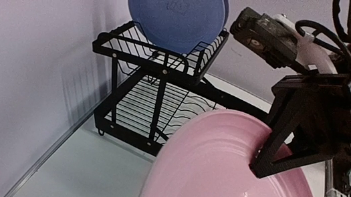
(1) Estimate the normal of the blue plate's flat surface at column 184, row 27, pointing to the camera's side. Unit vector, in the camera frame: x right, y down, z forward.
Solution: [-0.46, 0.28, -0.84]
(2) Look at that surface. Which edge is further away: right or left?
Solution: left
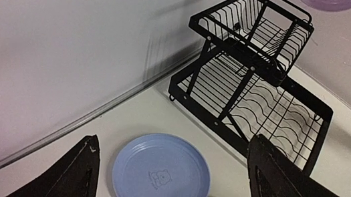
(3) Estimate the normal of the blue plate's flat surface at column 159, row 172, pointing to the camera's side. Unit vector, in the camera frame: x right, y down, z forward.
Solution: [0.18, -0.55, -0.82]
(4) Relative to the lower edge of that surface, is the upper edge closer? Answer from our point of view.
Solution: no
